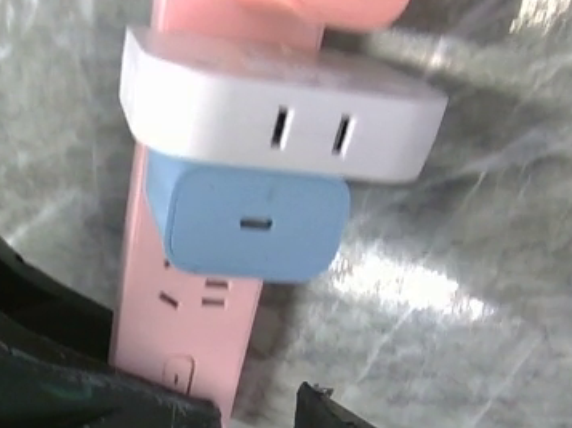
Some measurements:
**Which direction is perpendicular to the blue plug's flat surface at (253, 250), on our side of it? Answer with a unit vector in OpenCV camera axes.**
x=0.26, y=0.38, z=-0.89

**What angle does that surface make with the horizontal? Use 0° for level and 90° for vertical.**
45°

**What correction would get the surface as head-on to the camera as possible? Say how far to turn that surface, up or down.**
turn it 26° up

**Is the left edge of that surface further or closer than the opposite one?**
closer

